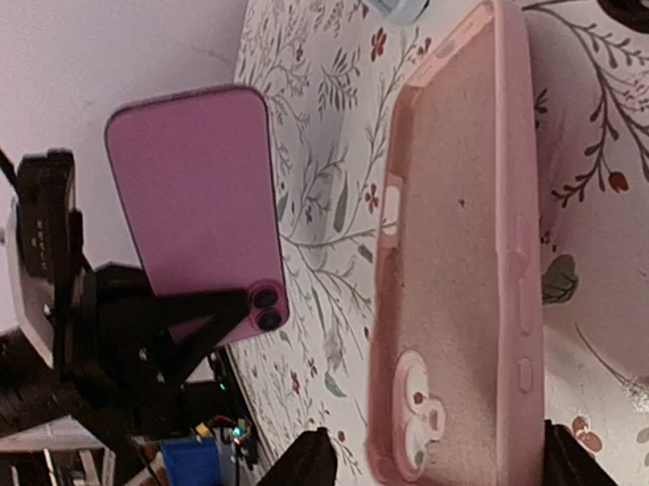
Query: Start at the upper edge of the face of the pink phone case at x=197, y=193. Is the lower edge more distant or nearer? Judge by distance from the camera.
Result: More distant
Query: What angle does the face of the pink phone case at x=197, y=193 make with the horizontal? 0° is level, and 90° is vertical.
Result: 89 degrees
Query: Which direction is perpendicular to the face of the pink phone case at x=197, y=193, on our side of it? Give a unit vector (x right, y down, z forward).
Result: x=0.30, y=0.59, z=-0.75
